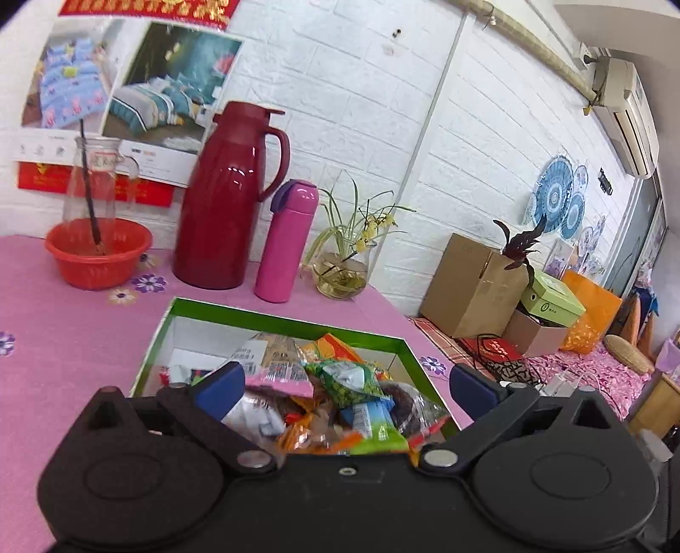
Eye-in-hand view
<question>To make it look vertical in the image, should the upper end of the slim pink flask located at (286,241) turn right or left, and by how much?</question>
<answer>turn it left by 15 degrees</answer>
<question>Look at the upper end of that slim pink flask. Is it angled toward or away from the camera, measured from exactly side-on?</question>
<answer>toward</answer>
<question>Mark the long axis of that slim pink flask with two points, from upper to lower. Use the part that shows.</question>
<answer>(303,180) and (271,302)</answer>
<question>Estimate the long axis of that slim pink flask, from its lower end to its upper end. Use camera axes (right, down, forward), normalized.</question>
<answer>[0.30, -0.89, -0.34]</answer>
